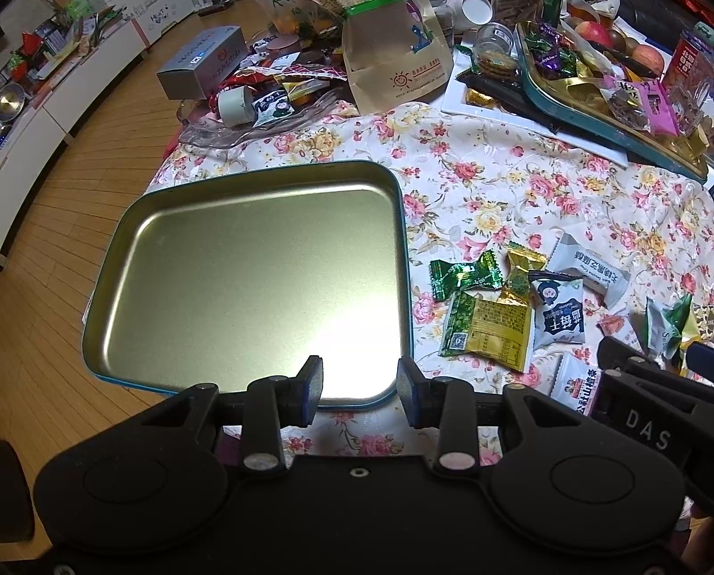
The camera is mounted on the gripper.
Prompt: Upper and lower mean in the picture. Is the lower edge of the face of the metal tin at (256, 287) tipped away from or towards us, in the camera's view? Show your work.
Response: Normal (right, down, forward): (-0.11, -0.39, -0.91)
Result: towards us

